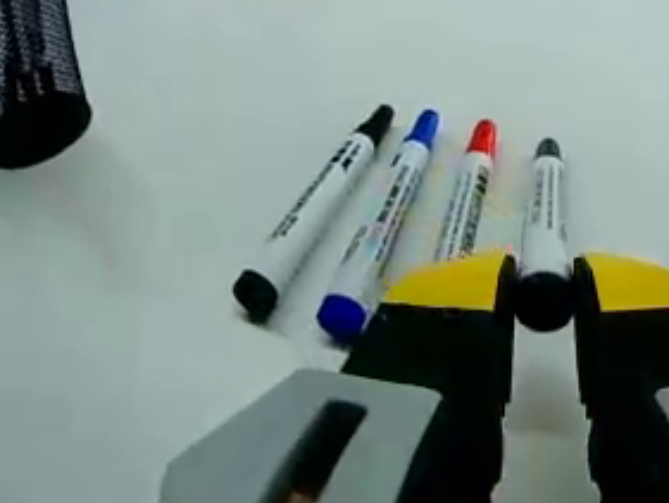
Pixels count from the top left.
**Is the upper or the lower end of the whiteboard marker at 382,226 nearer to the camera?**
The lower end.

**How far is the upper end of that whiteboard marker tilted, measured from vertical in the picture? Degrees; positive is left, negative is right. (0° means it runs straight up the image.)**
-25

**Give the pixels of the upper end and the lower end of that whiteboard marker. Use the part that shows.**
435,112 and 332,338

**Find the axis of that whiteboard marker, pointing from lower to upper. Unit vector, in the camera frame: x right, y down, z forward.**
(0.38, -0.68, 0.63)

